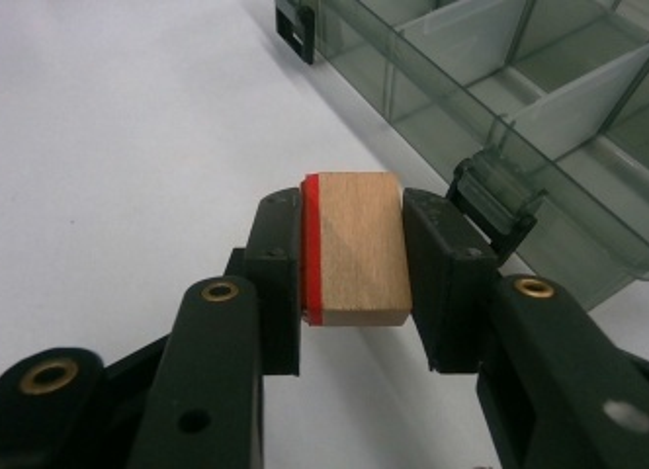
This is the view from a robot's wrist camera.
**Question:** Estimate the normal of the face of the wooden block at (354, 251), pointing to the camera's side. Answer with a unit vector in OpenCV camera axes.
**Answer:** (-0.01, -0.38, -0.92)

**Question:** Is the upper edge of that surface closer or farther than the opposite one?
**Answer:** farther

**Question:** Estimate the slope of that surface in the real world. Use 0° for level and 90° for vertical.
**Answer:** 8°

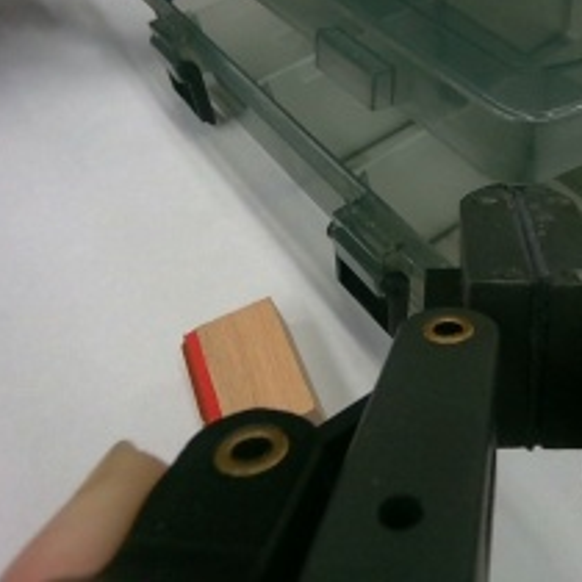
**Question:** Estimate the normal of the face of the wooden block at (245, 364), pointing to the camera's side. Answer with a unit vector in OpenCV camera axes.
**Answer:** (-0.25, -0.57, -0.78)

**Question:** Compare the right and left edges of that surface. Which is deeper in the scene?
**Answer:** left

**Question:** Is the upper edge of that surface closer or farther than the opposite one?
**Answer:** farther

